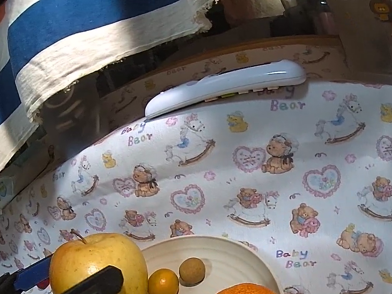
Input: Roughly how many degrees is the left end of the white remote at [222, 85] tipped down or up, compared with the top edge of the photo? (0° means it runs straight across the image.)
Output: 14° down
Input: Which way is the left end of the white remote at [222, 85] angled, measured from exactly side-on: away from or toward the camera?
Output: away
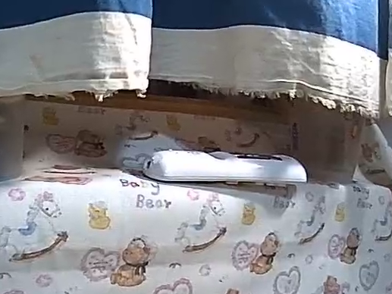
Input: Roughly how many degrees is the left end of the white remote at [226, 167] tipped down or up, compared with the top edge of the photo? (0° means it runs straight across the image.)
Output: 3° up
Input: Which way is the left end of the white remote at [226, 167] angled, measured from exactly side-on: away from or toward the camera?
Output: toward
